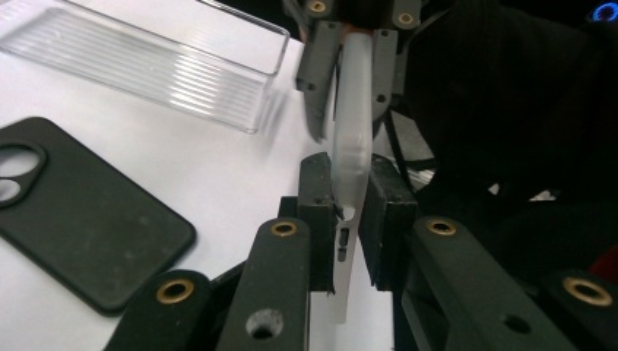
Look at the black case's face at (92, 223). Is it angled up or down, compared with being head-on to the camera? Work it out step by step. Normal (right, down, forward): (0.34, -0.61, -0.72)
Result: Up
